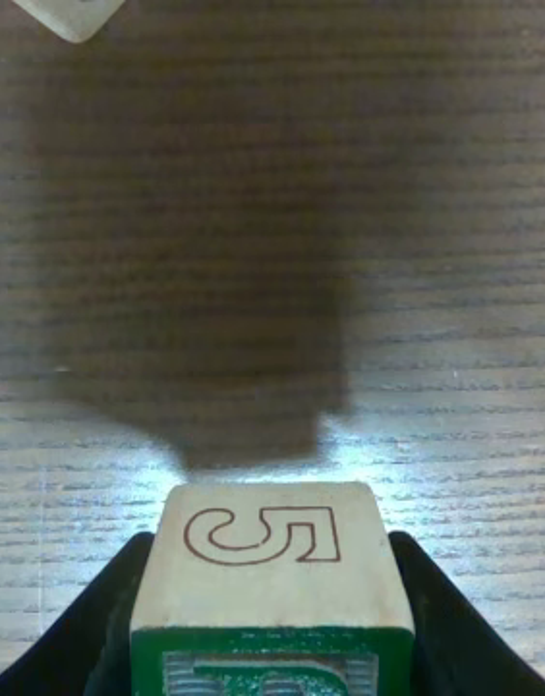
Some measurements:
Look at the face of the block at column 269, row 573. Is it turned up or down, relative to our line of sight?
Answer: up
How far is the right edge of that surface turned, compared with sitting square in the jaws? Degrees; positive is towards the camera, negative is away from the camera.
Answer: -1
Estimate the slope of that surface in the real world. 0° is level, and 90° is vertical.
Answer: 85°
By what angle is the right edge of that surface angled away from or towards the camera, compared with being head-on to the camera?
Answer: away from the camera by 2°
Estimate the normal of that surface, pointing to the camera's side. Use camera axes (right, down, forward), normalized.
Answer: (0.03, -0.93, -0.36)
